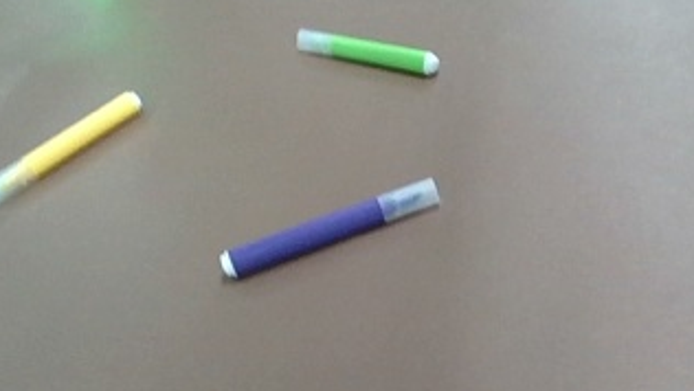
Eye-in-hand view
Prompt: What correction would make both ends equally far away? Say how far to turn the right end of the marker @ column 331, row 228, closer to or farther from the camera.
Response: Turn it closer to the camera by 3°.

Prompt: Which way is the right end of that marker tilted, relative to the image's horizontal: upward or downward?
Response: Upward.

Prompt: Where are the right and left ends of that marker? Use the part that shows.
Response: column 437, row 190 and column 221, row 268

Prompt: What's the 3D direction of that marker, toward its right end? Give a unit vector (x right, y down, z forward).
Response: [0.94, -0.34, 0.08]

